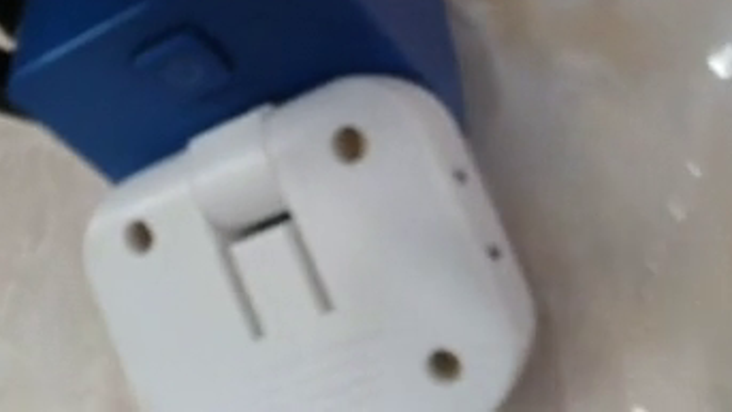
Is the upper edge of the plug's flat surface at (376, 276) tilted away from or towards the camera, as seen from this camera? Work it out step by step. Normal (right, down, forward): (-0.33, 0.11, -0.94)
Result: towards
